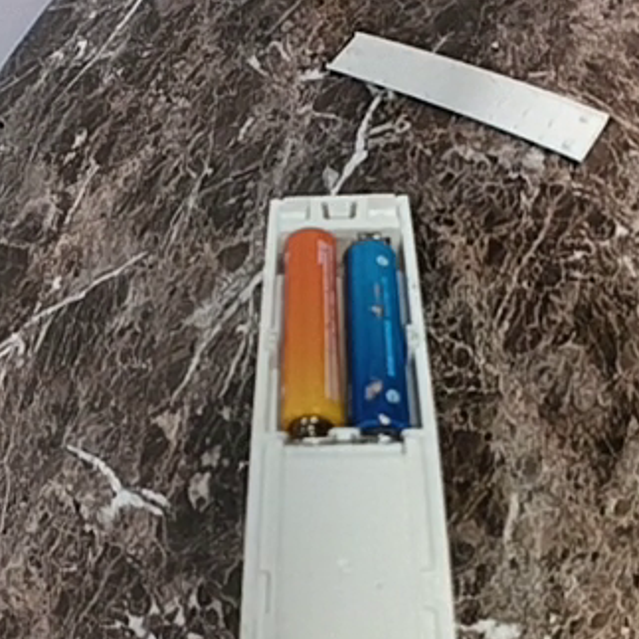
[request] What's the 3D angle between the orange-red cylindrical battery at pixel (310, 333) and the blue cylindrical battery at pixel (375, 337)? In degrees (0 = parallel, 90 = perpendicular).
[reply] 1°.
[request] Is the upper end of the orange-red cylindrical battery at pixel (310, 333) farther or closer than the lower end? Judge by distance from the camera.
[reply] Farther.
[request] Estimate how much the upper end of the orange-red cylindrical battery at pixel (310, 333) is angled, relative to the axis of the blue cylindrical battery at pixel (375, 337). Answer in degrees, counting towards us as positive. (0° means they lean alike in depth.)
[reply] 0
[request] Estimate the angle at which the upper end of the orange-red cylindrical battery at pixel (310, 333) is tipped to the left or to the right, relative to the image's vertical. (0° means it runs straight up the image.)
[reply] To the left by 2°.
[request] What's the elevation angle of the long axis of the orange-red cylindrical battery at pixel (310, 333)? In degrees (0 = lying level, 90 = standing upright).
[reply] 14°.
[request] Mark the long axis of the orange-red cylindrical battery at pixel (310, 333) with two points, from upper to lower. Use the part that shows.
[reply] (307, 230) and (313, 436)
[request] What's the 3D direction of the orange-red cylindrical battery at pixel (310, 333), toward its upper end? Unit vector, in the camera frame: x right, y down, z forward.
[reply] (-0.03, -0.76, 0.65)
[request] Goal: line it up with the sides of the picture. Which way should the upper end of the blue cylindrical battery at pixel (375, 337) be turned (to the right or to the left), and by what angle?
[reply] Turn it to the right by 4°.
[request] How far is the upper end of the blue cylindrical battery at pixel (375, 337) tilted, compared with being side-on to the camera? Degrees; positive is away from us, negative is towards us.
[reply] 40
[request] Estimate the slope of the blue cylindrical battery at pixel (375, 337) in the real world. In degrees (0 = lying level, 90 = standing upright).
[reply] 14°.
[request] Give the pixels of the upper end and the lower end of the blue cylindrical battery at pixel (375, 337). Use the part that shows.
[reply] (367, 239) and (382, 434)
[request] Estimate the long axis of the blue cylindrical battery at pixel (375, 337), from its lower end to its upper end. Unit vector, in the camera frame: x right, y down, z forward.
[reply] (-0.01, -0.76, 0.65)
